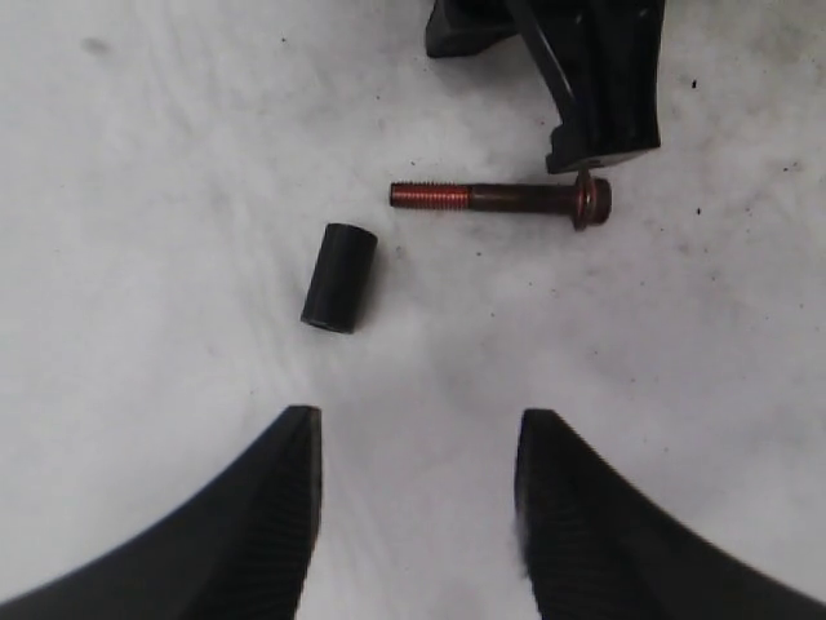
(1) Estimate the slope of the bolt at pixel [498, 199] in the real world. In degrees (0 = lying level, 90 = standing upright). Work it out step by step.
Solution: Ends: right [611, 204]; left [390, 194]
Axis, left to right (right, down, forward): x=0.99, y=0.06, z=-0.09
Up: x=0.07, y=-0.11, z=-0.99
Result: 9 degrees
